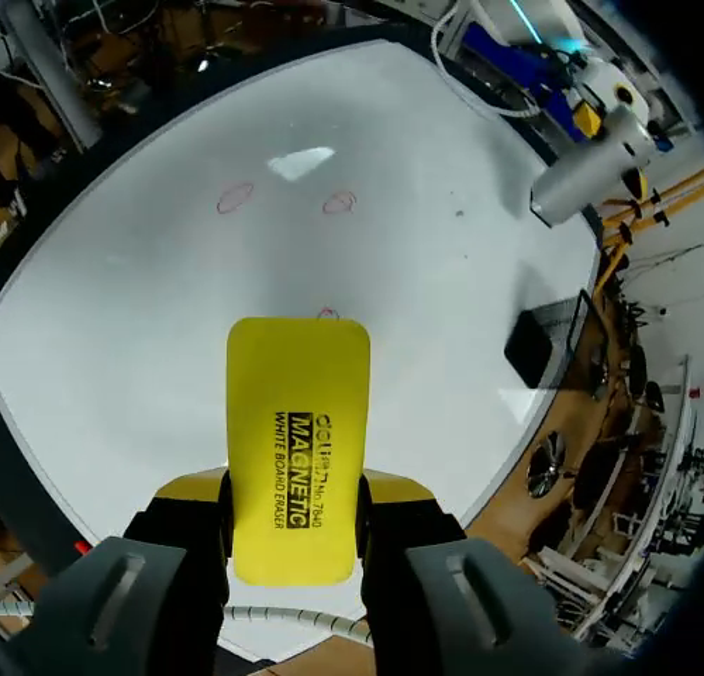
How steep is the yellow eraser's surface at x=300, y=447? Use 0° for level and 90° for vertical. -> 4°
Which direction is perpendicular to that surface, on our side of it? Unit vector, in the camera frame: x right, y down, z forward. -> [0.23, -0.06, -0.97]
